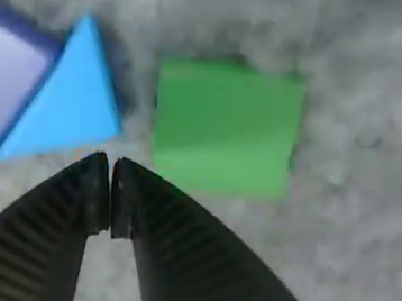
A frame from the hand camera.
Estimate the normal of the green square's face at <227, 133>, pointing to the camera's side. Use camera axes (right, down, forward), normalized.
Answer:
x=0.10, y=0.52, z=-0.85
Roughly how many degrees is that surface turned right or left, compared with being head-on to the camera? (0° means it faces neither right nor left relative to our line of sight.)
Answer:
Right by 10 degrees
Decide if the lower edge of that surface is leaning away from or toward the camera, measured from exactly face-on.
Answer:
Away
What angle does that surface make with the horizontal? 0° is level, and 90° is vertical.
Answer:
3 degrees
